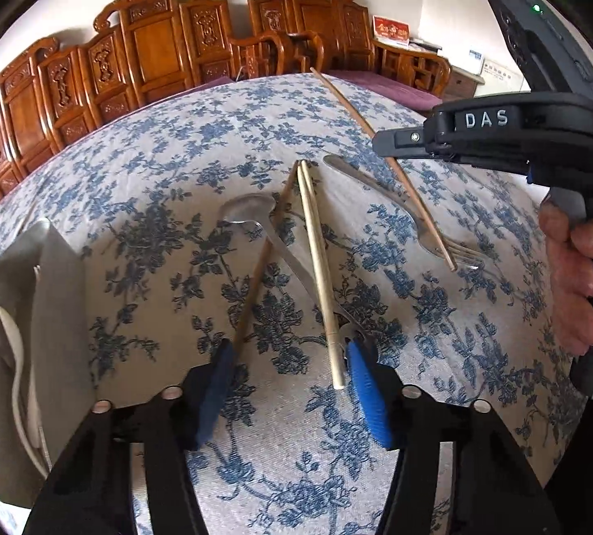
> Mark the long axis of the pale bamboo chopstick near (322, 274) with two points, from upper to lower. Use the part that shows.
(300, 160) and (339, 389)
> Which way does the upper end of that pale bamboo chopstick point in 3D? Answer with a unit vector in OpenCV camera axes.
(-0.09, -0.82, 0.56)
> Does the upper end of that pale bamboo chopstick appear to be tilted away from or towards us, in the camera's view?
Away.
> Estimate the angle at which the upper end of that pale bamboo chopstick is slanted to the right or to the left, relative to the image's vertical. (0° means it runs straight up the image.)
Left by 10 degrees.
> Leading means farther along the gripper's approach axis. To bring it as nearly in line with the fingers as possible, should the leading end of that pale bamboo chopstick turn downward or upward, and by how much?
Turn it down by 43 degrees.
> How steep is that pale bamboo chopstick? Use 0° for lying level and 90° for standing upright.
1 degree.
